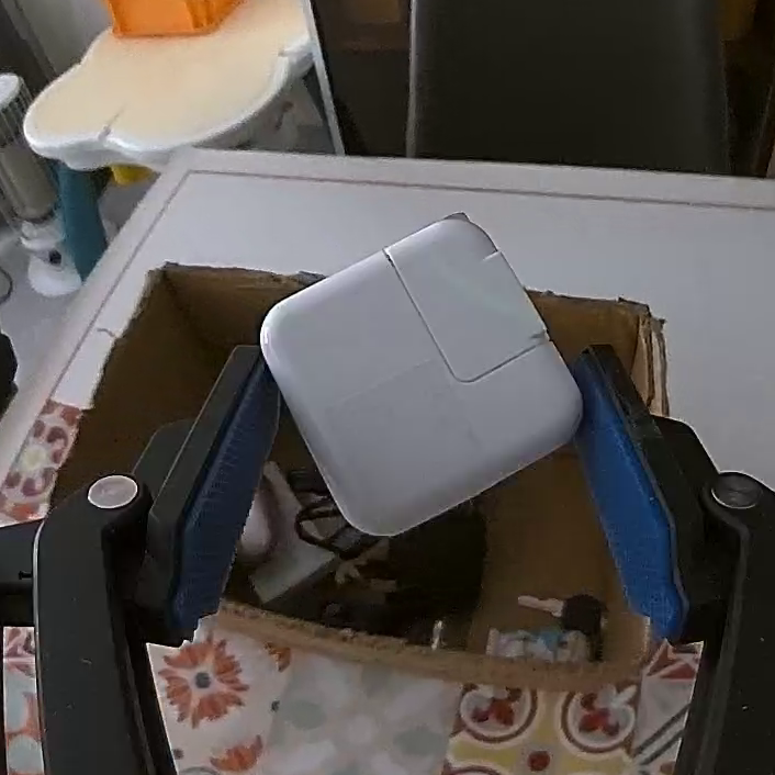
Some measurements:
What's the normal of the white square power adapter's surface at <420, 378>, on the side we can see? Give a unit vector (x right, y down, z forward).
(-0.12, -0.09, -0.99)
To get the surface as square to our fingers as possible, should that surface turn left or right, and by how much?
turn it right by 5 degrees
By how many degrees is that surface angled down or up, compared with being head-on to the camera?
up by 6 degrees
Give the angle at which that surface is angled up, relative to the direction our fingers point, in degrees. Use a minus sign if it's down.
37
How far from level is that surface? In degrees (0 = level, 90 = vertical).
27 degrees
